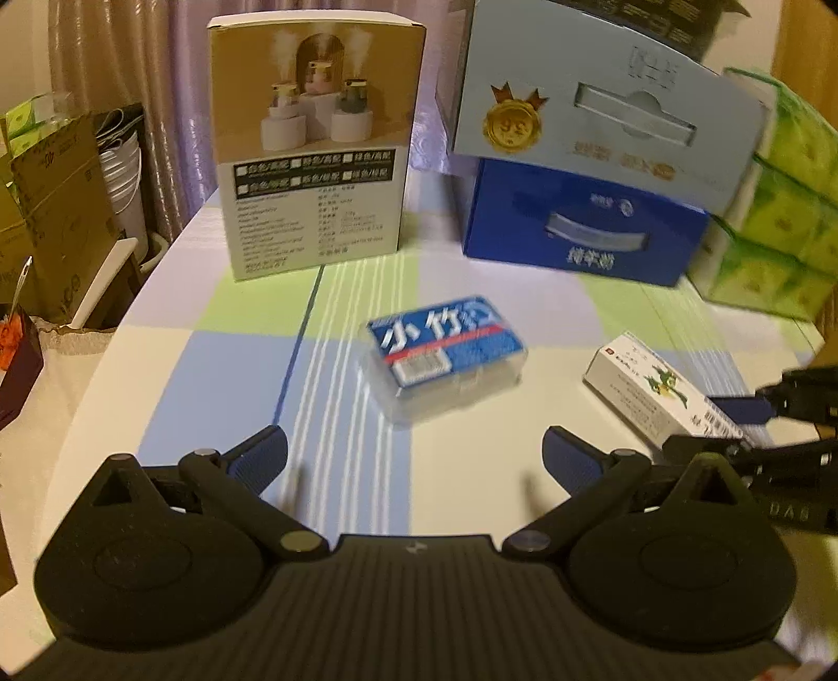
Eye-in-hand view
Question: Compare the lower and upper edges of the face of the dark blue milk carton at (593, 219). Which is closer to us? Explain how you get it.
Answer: Normal (right, down, forward): [0.00, 0.69, -0.72]
Result: Upper.

